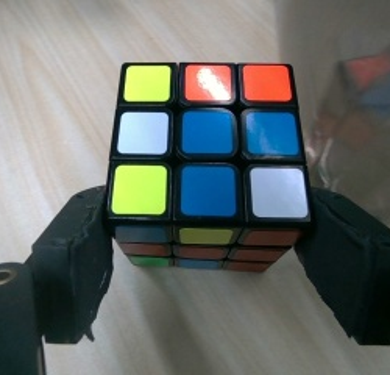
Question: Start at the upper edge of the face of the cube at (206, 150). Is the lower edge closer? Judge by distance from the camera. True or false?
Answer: True

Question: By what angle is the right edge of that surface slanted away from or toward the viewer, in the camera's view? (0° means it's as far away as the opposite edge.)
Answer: 4° away

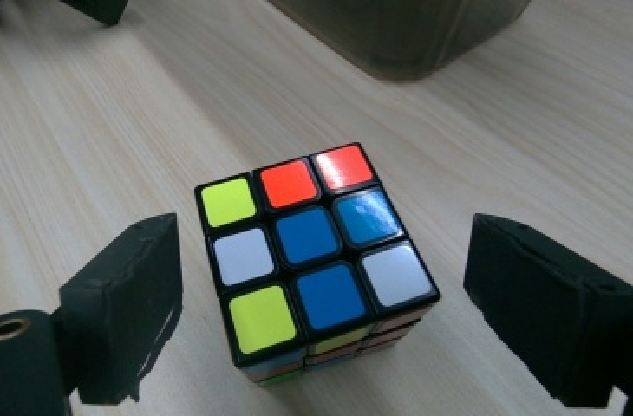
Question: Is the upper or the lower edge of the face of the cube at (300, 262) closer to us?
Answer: Lower

